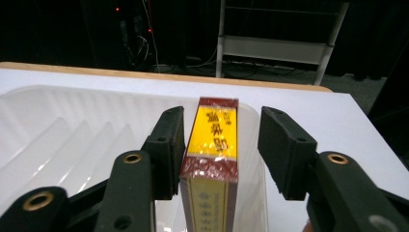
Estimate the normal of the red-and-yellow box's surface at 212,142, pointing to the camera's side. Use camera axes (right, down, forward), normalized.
x=-0.04, y=-0.75, z=-0.65
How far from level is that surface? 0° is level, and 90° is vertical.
4 degrees
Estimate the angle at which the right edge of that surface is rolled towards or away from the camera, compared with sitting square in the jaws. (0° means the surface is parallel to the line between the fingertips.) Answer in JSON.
{"direction": "towards", "degrees": 3}
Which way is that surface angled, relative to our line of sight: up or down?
Up
